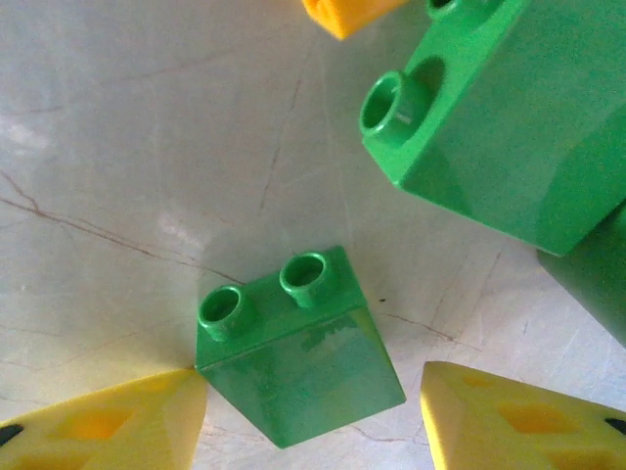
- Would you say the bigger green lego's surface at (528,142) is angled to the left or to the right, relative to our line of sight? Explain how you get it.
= Normal (right, down, forward): [0.20, 0.57, -0.79]
Result: To the right
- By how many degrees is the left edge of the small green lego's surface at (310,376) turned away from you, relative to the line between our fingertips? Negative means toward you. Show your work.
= Normal (right, down, forward): [0.19, 0.59, -0.79]
Line between the fingertips: [1.00, -0.01, 0.01]
Result: -10
